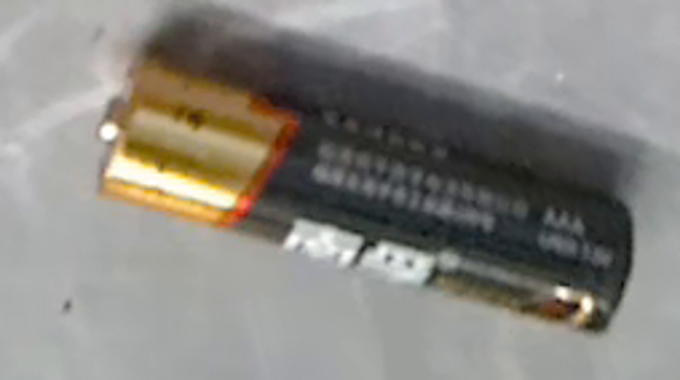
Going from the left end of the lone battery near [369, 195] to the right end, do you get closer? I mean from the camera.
nope
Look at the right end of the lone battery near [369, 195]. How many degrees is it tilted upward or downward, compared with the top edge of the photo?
down by 17°
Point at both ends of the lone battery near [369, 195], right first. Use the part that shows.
[628, 275] and [107, 114]
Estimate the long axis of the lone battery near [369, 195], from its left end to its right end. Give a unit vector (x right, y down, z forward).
[0.93, 0.28, 0.23]
